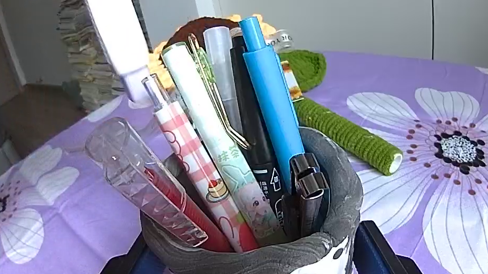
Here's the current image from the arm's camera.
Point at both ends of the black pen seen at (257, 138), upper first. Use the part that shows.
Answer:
(229, 36) and (286, 240)
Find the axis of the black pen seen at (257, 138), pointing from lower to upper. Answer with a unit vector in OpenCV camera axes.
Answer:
(-0.27, -0.96, 0.01)
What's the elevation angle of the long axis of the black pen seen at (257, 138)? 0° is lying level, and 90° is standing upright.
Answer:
58°
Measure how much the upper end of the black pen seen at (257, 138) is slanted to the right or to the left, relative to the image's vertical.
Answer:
Left by 16°
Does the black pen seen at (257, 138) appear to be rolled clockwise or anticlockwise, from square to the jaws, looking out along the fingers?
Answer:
Anticlockwise
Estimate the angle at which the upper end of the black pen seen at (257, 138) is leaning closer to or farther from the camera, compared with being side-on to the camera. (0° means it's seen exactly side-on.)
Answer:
0°
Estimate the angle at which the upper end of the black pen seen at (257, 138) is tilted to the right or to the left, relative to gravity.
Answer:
Left by 5°
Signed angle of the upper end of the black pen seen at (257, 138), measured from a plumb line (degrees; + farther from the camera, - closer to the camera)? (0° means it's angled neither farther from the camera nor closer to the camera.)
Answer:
31
